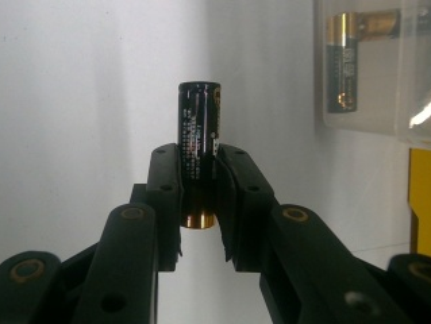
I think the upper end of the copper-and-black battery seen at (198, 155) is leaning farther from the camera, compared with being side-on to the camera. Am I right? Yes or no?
no
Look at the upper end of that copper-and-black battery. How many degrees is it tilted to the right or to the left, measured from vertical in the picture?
0 deg
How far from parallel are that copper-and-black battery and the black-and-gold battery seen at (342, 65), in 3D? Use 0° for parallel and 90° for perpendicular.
3 deg
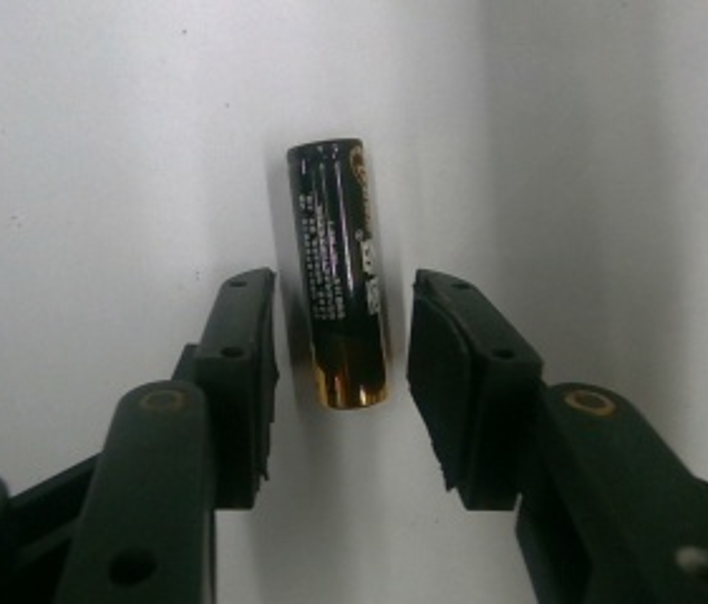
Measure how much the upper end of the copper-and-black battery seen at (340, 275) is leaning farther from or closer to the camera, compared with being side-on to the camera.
6 deg closer
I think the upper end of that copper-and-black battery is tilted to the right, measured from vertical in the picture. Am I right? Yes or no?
no
